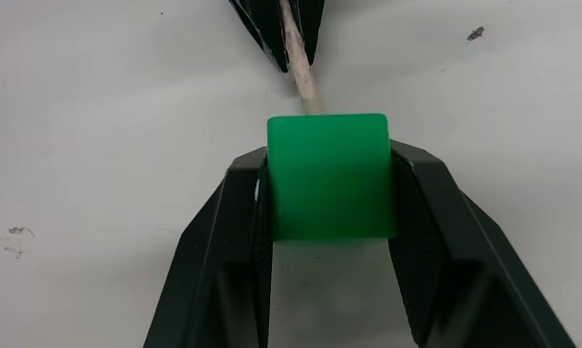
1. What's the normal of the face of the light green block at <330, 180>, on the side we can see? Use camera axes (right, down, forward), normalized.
x=-0.04, y=-0.14, z=-0.99
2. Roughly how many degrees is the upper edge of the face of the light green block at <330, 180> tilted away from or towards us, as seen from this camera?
7° away
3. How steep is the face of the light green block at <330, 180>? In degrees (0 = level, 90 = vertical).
3°
